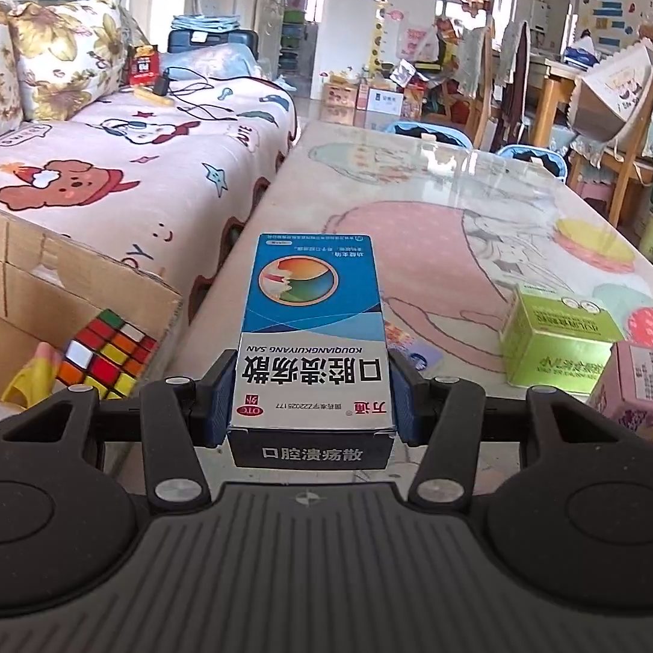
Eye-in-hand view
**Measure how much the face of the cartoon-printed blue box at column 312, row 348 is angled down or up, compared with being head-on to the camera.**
40 degrees up

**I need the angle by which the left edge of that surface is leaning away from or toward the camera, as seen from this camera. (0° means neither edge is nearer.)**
1 degree away

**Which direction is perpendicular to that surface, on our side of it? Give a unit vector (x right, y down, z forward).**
[0.01, -0.67, -0.74]

